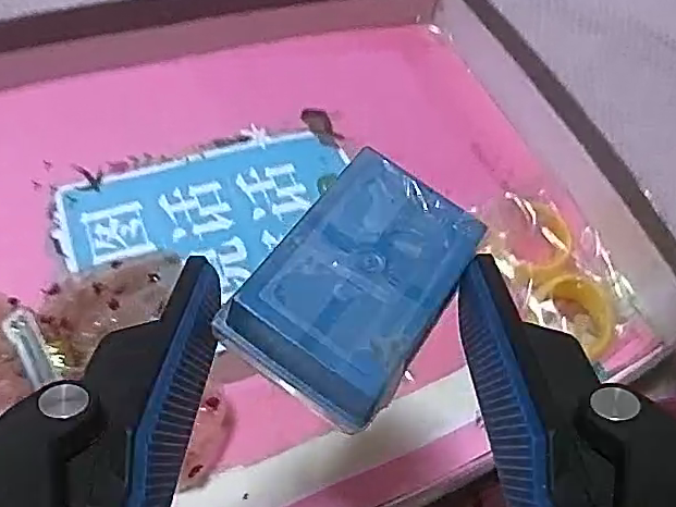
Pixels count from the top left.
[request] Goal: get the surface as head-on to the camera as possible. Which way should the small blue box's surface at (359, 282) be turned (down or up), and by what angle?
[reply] Turn it 20 degrees down.
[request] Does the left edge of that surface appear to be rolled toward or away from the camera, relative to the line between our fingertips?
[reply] Toward the camera.
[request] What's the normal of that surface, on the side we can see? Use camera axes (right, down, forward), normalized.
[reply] (0.19, -0.38, -0.90)
